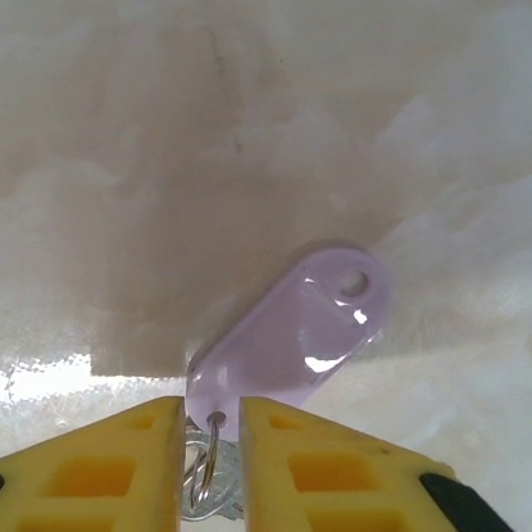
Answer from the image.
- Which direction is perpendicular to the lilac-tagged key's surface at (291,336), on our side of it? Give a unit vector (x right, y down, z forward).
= [0.15, 0.37, -0.92]
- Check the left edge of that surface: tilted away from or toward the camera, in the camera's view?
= toward
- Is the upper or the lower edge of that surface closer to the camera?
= upper
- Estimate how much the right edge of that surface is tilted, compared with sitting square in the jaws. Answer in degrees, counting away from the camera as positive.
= 2
